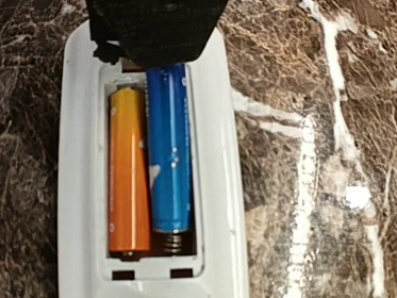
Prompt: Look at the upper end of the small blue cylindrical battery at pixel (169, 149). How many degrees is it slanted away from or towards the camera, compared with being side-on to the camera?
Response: 11° away

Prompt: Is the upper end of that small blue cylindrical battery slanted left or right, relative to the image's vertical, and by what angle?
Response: 2° left

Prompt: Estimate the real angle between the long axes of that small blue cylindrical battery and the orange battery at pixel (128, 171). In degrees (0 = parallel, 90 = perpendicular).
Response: 7°

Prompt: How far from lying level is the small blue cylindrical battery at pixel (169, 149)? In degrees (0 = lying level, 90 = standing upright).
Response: 7°

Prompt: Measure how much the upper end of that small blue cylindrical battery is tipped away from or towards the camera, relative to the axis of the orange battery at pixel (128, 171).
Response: 7° towards

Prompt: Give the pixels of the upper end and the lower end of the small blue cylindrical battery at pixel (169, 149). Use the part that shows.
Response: (165, 65) and (172, 232)

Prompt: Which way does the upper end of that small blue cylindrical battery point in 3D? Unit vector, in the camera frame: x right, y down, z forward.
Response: x=-0.05, y=-0.98, z=0.18

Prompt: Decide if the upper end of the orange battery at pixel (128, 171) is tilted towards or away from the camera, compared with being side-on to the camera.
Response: Away

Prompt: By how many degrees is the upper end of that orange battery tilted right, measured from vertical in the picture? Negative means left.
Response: -1

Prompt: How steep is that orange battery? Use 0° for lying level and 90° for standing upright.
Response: 0°

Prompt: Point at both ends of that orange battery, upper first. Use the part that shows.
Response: (127, 88) and (131, 254)

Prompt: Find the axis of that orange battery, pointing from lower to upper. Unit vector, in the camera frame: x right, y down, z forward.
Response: x=-0.07, y=-0.95, z=0.31

